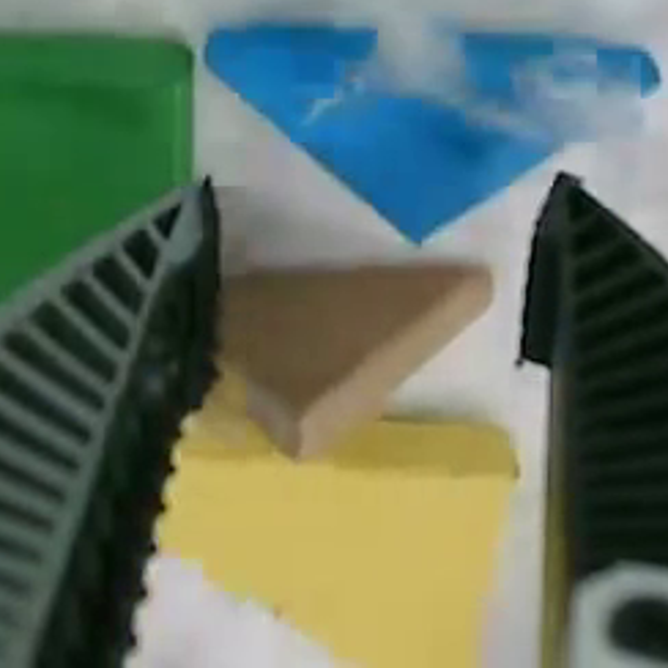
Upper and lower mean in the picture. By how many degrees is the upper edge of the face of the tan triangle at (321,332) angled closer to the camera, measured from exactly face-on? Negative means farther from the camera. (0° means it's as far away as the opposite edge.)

-51

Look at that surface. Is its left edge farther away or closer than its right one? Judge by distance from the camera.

Farther away.

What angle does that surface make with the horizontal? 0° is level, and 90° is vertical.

79 deg.

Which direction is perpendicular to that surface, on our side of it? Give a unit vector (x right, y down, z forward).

(-0.10, -0.77, -0.62)

